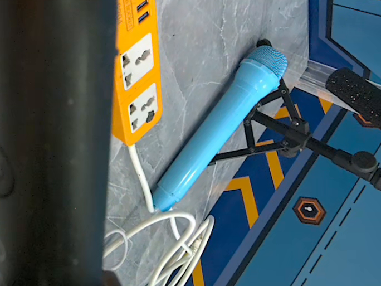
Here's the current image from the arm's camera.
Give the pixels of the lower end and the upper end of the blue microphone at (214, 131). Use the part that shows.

(156, 207) and (277, 49)

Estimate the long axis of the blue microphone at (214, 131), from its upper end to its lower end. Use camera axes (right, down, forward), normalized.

[-0.61, 0.78, -0.14]

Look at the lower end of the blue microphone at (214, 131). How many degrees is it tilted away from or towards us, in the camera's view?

Towards by 12°.

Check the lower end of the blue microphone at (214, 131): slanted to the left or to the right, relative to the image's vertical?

Left.

